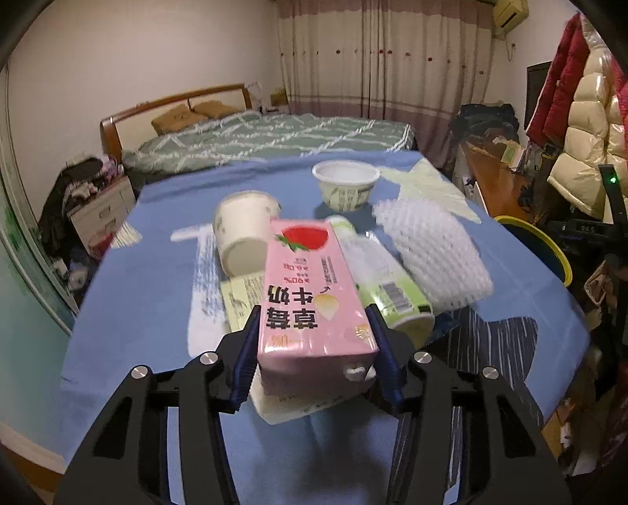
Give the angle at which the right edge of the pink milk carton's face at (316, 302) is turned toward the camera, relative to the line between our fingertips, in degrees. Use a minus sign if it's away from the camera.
-3

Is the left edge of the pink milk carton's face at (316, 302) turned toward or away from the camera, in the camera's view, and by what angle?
6 degrees toward the camera

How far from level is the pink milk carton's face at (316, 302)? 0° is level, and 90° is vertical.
8 degrees

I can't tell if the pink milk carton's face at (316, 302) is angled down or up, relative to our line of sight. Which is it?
Up

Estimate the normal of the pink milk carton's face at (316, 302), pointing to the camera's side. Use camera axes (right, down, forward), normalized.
x=0.07, y=-0.83, z=-0.55

